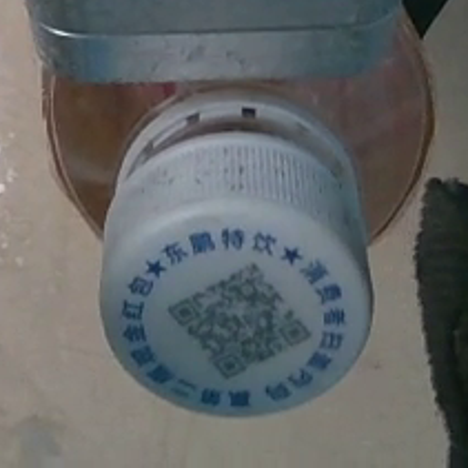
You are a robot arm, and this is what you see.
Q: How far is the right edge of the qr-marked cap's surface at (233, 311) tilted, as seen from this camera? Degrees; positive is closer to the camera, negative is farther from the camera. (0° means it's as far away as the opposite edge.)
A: -1
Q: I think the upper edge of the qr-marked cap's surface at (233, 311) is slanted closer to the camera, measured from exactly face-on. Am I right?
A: yep
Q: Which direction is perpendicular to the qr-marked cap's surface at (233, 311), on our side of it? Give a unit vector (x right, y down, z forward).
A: x=0.02, y=0.64, z=-0.77
